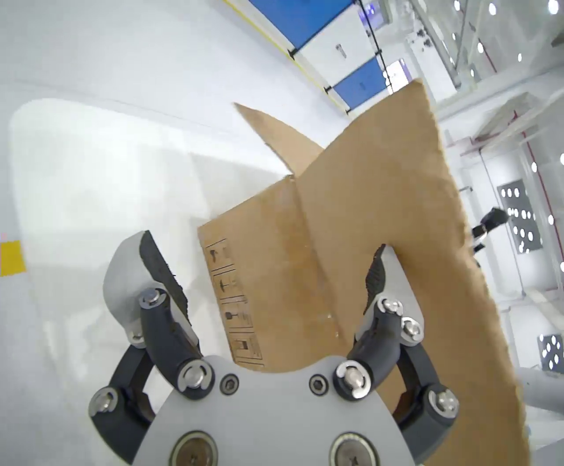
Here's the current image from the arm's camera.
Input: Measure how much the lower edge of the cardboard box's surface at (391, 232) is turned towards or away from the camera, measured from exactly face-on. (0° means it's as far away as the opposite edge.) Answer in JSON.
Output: {"direction": "away", "degrees": 7}
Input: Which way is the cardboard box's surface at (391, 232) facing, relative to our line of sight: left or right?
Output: left
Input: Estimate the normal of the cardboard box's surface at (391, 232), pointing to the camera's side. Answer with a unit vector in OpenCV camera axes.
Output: x=-0.72, y=0.11, z=-0.68
